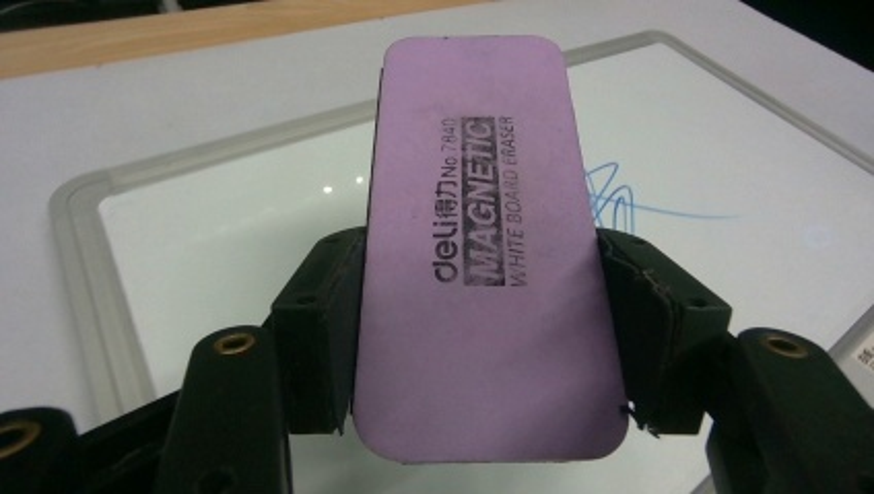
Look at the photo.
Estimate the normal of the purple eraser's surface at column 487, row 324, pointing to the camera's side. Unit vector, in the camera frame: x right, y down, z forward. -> [0.00, -0.31, -0.95]
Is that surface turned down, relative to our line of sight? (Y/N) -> N
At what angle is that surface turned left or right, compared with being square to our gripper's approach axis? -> 0°
